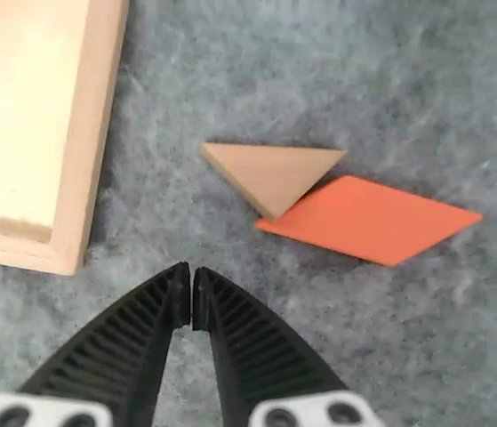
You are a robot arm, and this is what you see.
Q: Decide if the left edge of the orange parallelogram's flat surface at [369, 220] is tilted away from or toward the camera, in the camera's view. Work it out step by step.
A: Normal (right, down, forward): x=0.12, y=0.16, z=-0.98
Result: Toward the camera.
